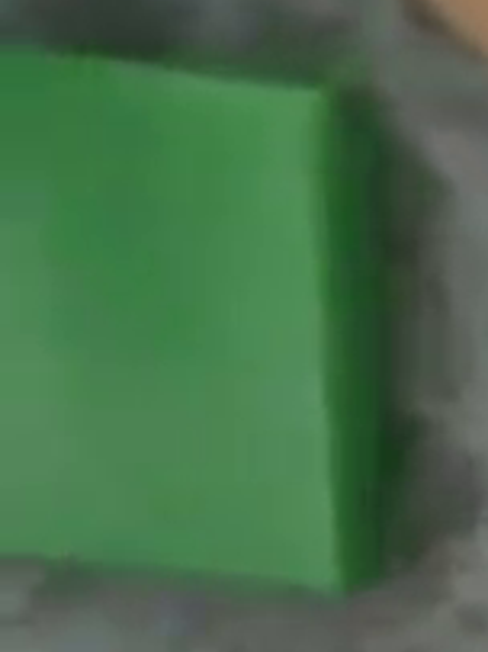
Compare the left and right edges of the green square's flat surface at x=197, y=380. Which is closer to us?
Right.
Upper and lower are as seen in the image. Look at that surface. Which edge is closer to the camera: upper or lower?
Upper.
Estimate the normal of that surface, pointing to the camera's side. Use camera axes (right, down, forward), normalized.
x=-0.40, y=0.20, z=-0.90
